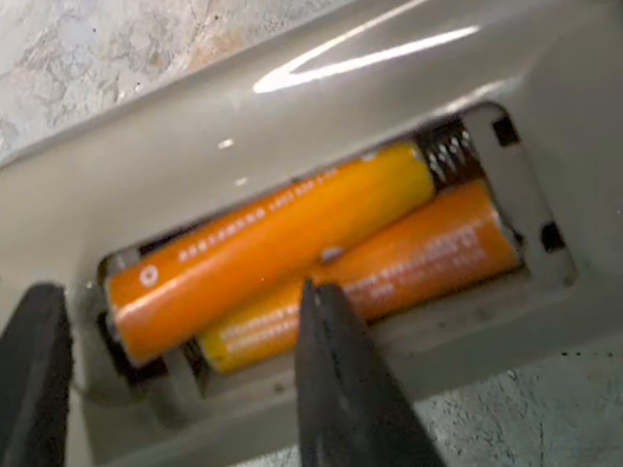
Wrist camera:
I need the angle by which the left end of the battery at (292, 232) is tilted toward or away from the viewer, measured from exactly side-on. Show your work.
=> Ends: left (112, 324); right (469, 142)
Axis, right to left (right, down, forward): (-0.89, 0.42, 0.15)
Result: 10 deg away
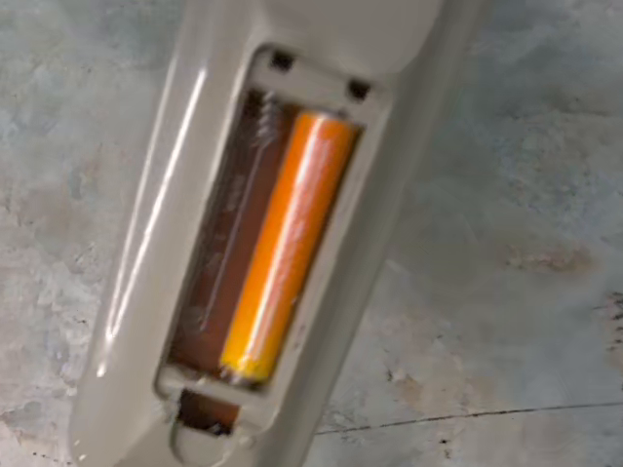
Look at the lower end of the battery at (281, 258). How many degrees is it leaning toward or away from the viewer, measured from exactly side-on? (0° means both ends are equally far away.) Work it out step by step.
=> Ends: lower (240, 383); upper (327, 114)
Axis, upper to lower (right, down, forward): (-0.30, 0.95, -0.01)
Result: 2 deg away
